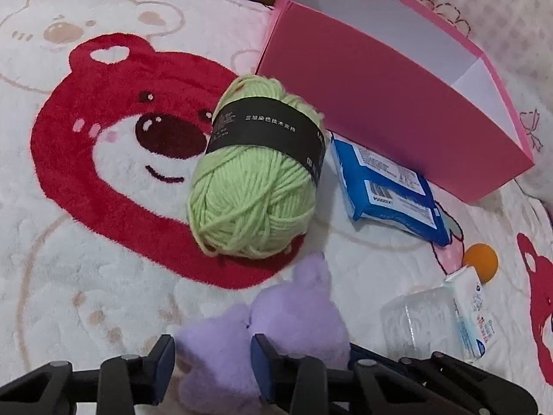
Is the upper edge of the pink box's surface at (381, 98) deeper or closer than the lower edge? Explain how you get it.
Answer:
Normal (right, down, forward): x=-0.16, y=0.86, z=-0.48
Result: closer
